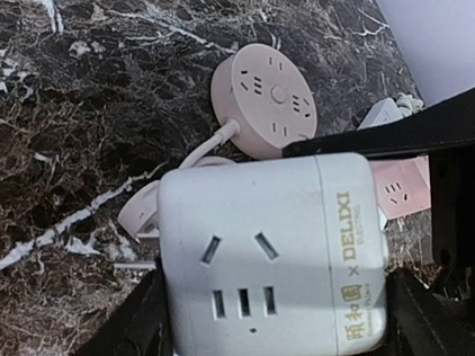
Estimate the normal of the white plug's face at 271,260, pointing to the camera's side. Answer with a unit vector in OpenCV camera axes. [-0.11, -0.03, -0.99]
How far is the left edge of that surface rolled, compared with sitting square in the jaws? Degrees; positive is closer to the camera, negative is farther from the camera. 0
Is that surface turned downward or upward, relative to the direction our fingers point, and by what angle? 39° up
